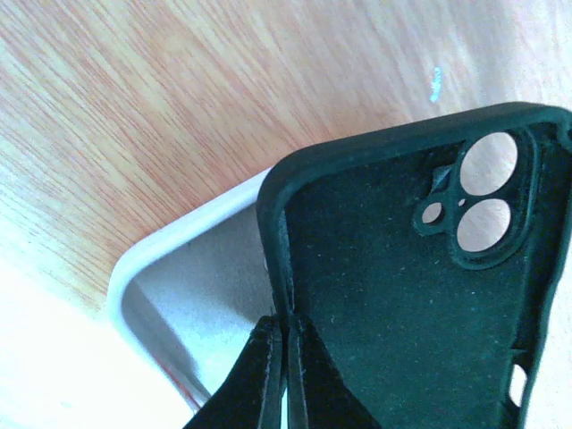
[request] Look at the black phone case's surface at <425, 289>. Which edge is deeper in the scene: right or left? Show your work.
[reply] Normal (right, down, forward): (0.30, 0.33, -0.89)
Result: right
